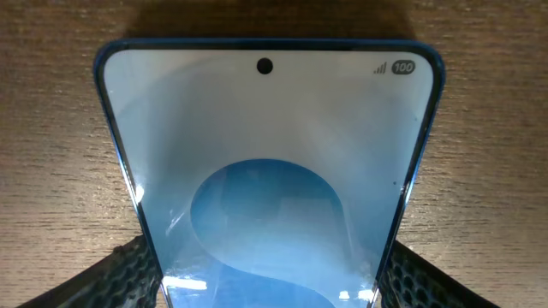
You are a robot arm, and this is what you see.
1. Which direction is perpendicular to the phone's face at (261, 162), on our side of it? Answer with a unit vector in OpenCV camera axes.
[-0.04, 0.50, -0.86]
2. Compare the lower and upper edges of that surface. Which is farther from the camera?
lower
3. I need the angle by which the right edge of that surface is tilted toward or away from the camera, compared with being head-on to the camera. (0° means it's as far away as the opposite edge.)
toward by 5 degrees
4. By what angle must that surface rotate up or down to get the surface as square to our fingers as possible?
turn it up by 4 degrees
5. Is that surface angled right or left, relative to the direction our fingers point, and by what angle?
left by 2 degrees
